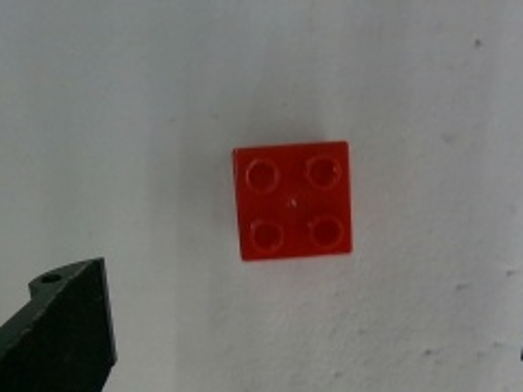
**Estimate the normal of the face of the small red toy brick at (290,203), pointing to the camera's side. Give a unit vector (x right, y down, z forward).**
(0.03, 0.00, -1.00)

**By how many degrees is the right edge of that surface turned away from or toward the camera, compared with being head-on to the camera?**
5 deg away

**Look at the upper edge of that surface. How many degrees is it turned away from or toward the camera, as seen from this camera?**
1 deg toward

